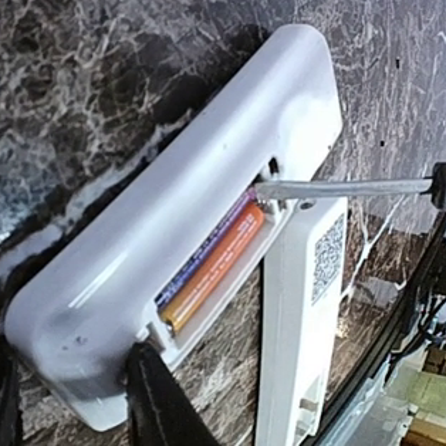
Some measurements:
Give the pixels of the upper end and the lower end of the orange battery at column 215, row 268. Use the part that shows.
column 261, row 207 and column 165, row 326

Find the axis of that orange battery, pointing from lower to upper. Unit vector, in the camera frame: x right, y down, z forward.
[0.53, -0.65, 0.55]

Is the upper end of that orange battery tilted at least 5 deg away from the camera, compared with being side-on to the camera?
Yes

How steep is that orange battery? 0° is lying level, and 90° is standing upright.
1 deg

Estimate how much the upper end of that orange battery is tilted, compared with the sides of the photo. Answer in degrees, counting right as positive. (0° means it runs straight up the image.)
39

